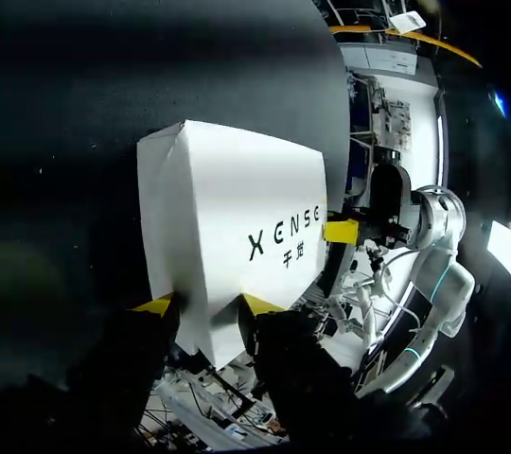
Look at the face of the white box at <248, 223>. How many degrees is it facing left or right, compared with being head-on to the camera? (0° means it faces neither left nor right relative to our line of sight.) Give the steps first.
Normal (right, down, forward): x=0.82, y=0.11, z=-0.56
Result: 53 degrees right
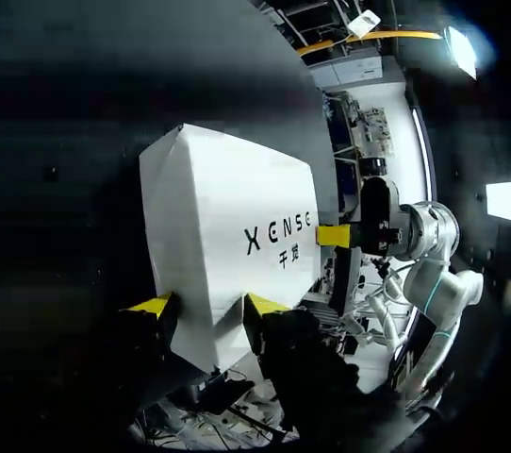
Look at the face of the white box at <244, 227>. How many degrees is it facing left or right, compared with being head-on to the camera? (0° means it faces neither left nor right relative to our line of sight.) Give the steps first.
Normal (right, down, forward): x=0.83, y=-0.04, z=-0.56
Result: 53 degrees right
